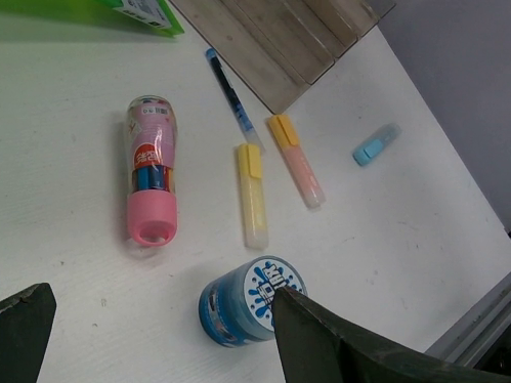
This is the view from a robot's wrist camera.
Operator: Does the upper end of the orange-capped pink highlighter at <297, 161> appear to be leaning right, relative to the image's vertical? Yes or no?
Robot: No
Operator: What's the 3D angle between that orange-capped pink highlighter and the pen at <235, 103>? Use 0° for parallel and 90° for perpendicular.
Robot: 3°
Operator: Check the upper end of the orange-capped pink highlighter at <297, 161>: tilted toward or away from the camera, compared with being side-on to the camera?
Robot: Away from the camera
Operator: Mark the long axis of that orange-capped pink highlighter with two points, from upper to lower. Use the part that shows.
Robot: <276, 114> and <318, 206>
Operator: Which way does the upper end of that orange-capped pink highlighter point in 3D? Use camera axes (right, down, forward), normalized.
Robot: x=-0.40, y=-0.90, z=0.17
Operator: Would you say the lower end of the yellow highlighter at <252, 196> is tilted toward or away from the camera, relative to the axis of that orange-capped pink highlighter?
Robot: Toward the camera
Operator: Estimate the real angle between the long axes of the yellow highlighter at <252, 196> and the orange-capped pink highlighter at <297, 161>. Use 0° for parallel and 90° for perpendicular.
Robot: 21°
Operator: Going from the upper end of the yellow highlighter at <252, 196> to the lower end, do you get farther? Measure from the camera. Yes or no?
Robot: No
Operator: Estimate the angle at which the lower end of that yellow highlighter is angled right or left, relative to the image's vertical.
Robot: 5° right
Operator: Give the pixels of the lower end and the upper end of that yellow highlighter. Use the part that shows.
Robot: <256, 249> and <248, 143>
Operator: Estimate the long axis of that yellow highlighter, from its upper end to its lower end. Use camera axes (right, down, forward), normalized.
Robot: x=0.09, y=0.93, z=-0.35
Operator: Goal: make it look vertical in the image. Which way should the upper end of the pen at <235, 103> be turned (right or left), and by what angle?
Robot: Turn it 27° right
